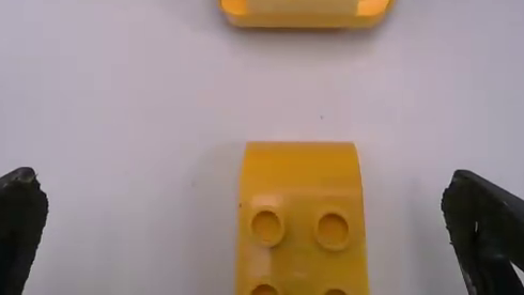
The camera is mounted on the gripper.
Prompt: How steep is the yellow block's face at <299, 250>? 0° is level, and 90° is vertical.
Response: 2°.

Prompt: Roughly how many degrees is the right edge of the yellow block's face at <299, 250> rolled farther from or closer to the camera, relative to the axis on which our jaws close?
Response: Closer to the camera by 6°.

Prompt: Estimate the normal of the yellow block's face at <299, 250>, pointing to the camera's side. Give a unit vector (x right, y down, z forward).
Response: [-0.06, -0.12, -0.99]

